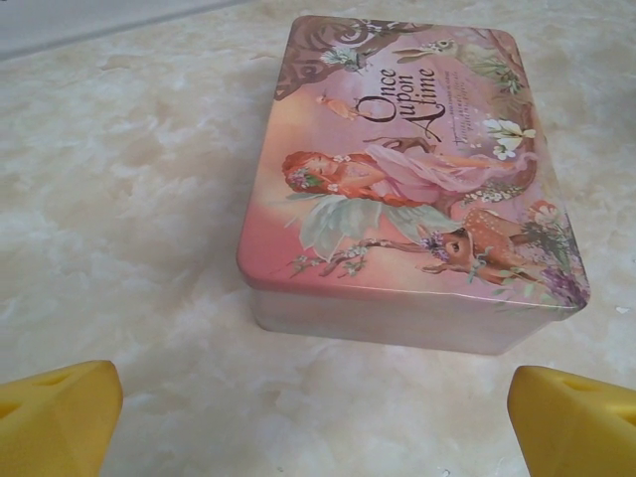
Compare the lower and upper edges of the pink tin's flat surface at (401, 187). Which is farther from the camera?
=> The upper edge.
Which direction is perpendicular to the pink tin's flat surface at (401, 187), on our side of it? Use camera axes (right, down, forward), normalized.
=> x=0.05, y=-0.54, z=-0.84
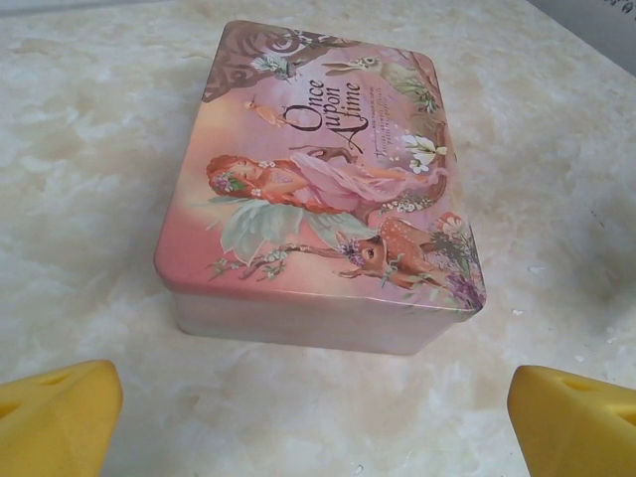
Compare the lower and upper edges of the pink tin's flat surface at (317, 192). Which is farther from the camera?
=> The upper edge.
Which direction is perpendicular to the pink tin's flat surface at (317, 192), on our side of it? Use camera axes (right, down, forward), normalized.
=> x=0.19, y=-0.54, z=-0.82
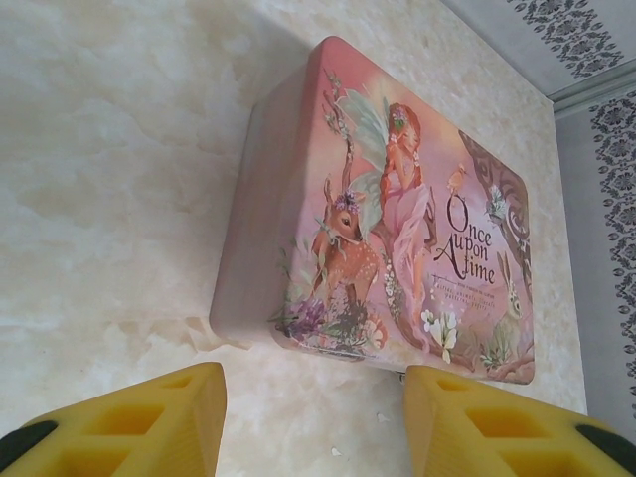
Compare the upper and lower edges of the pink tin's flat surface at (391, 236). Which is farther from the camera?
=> The upper edge.
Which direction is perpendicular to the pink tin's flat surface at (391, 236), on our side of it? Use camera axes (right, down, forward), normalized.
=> x=0.62, y=-0.17, z=-0.77
